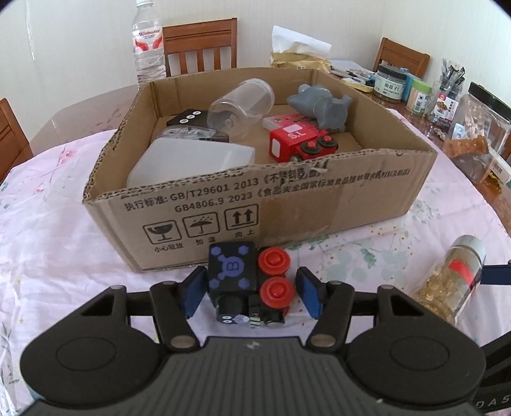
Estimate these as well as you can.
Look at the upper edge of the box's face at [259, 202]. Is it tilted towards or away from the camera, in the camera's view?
towards
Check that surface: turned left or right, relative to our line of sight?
right
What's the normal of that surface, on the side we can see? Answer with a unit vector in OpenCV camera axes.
[0.25, 0.69, -0.68]
